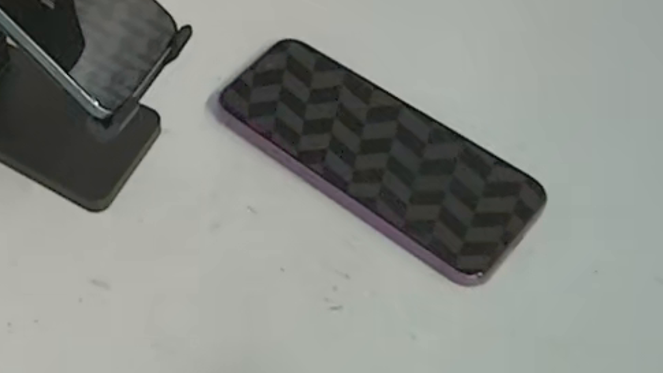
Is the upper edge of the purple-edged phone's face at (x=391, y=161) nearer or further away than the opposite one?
further away
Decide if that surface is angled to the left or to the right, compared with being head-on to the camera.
to the right
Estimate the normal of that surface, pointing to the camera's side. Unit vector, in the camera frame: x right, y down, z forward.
x=0.10, y=-0.61, z=-0.79
